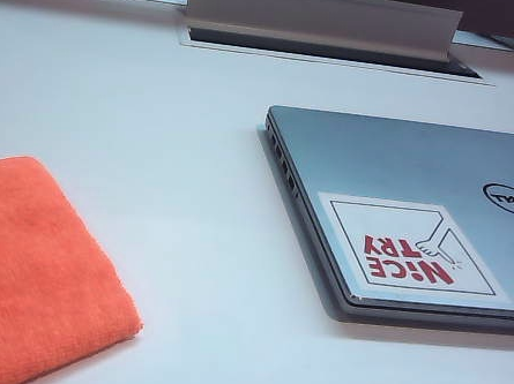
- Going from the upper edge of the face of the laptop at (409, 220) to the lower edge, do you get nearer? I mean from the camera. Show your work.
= Normal (right, down, forward): [0.25, -0.80, -0.54]
Result: Yes.
